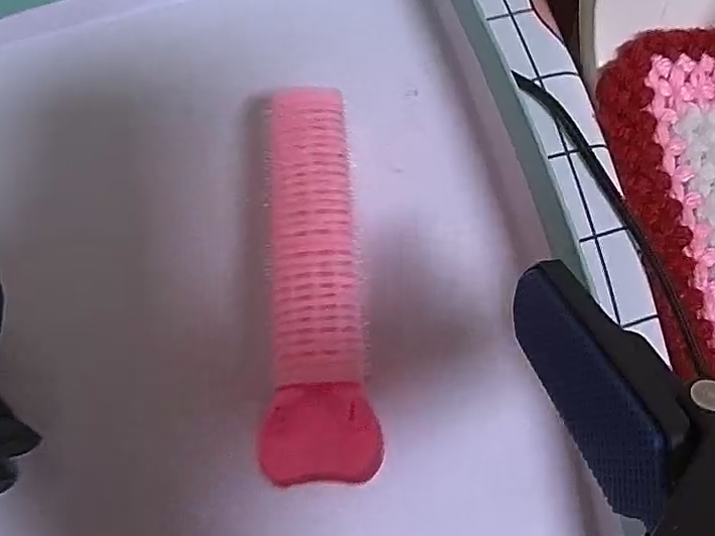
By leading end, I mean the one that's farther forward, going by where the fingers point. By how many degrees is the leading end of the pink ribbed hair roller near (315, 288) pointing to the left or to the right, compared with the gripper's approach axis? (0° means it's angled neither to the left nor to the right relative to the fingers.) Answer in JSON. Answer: {"direction": "none", "degrees": 0}
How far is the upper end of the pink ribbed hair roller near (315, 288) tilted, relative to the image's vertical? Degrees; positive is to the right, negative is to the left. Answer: -3
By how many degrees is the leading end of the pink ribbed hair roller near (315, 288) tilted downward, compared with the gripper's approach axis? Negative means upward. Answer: -37
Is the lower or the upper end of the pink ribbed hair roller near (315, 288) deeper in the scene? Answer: upper
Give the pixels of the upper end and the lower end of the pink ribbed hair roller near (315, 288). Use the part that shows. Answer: (304, 88) and (322, 485)
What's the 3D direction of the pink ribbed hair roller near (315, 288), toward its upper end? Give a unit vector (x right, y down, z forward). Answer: [-0.08, -0.93, 0.35]
